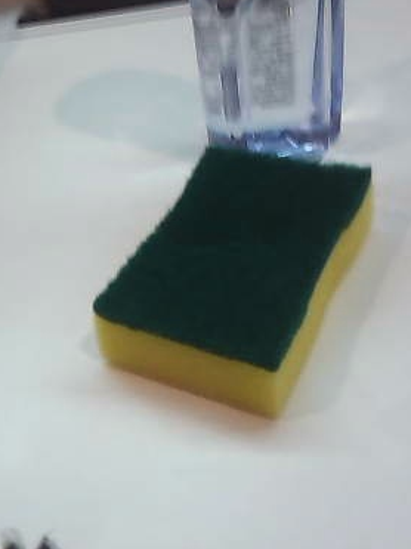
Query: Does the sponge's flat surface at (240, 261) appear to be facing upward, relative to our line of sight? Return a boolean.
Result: True
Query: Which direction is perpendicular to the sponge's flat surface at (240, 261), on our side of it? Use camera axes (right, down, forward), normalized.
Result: (-0.09, -0.69, -0.72)
